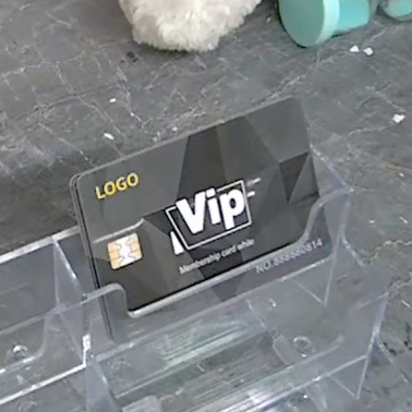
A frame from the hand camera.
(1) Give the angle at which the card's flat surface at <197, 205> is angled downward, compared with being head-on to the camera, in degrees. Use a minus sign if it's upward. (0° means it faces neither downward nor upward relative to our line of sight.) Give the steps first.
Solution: Normal (right, down, forward): (0.55, 0.20, -0.81)
Result: 14
